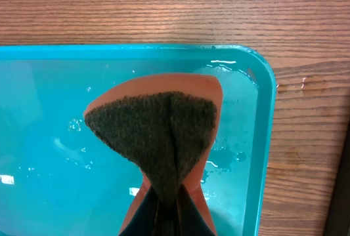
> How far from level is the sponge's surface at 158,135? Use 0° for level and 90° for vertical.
13°
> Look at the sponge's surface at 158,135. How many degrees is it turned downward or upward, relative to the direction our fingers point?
21° up
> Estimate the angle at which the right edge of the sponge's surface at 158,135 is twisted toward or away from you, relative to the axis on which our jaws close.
1° away
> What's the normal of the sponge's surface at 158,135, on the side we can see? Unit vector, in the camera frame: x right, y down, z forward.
(0.04, 0.07, -1.00)
